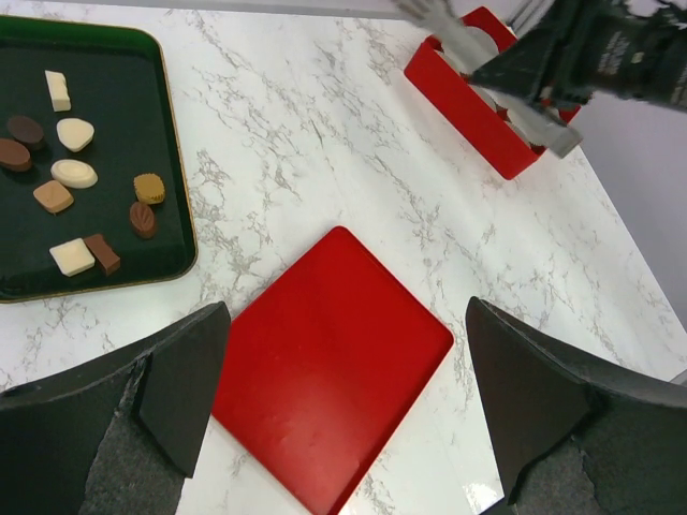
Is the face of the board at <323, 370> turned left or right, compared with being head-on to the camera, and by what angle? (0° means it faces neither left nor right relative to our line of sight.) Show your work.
Normal (right, down, forward): x=0.35, y=-0.36, z=-0.86
Result: Right by 18°.

